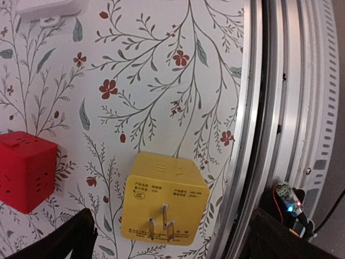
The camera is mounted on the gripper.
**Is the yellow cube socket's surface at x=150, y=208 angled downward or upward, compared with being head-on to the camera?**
downward

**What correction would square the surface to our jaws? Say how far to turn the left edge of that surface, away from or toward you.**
turn it 3° away from me

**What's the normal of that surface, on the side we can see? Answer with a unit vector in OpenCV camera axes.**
[0.06, 0.13, -0.99]

